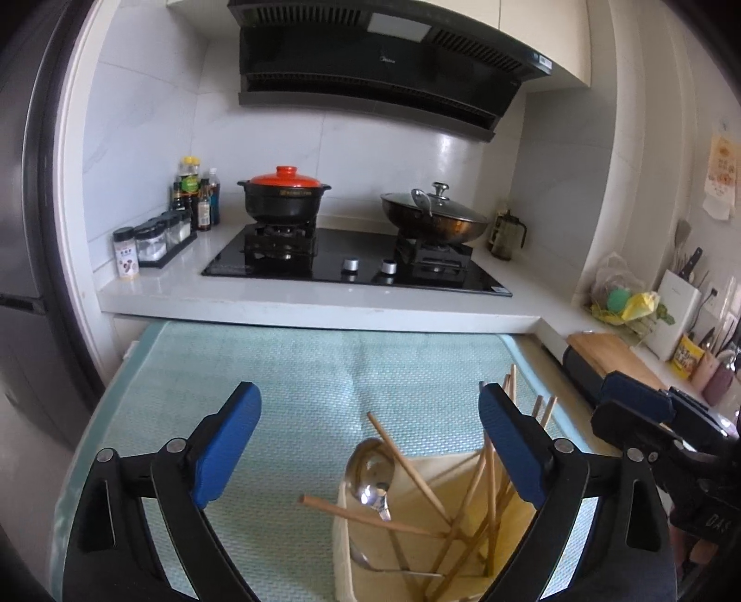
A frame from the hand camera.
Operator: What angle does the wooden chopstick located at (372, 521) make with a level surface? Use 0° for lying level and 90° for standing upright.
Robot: 38 degrees
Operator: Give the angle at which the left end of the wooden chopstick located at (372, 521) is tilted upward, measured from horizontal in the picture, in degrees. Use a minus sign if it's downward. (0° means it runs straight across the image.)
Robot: 14
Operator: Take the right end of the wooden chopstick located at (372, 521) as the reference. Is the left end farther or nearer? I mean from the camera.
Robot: Nearer
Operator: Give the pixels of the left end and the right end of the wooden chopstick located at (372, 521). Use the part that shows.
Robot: (299, 497) and (448, 535)
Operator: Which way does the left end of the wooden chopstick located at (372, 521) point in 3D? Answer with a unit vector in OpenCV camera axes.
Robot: (-0.68, -0.64, -0.37)
